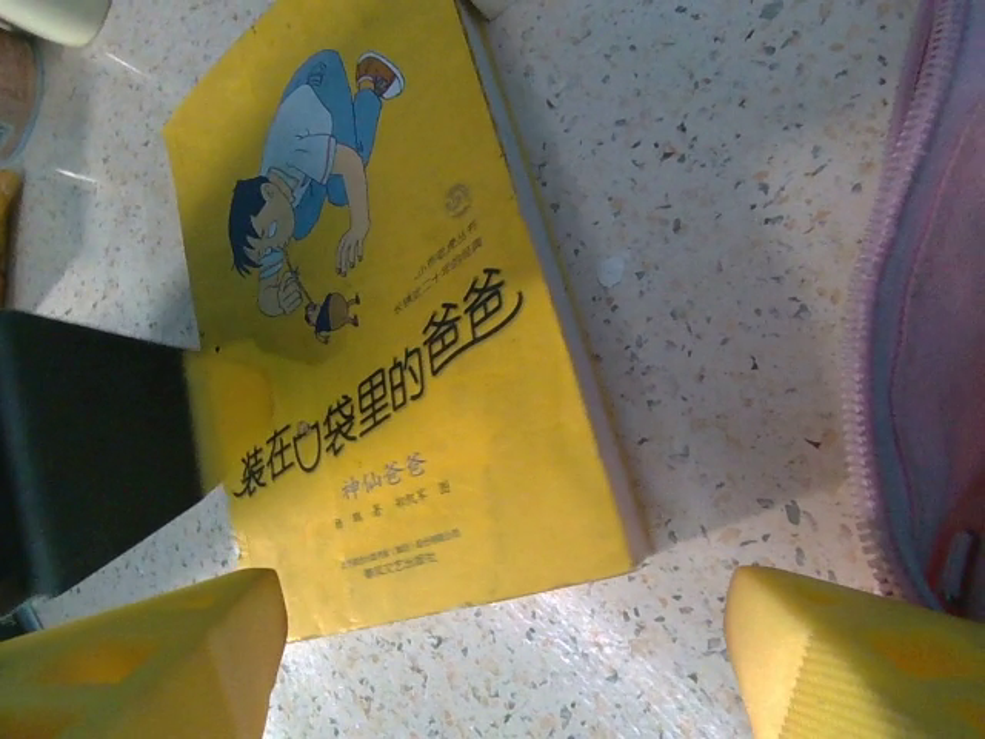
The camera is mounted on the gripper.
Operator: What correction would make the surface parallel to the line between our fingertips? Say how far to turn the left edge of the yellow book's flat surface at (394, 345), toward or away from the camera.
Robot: Turn it toward the camera by 32°
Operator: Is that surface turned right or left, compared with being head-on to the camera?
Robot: Left
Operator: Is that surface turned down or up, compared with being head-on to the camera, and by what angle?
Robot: Up by 6°
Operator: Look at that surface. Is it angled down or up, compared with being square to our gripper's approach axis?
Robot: Up
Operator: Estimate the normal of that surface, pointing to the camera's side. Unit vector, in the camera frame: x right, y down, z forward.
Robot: [-0.54, -0.05, -0.84]
